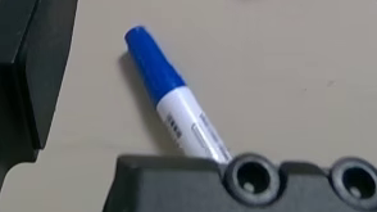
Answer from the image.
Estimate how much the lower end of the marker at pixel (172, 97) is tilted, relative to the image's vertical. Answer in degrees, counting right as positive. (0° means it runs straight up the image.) 32
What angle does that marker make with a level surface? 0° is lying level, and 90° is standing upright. 4 deg
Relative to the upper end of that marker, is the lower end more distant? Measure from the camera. no
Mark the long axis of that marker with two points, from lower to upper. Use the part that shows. (217, 170) and (130, 29)
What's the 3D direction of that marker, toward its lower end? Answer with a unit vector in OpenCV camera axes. x=0.50, y=0.75, z=-0.44
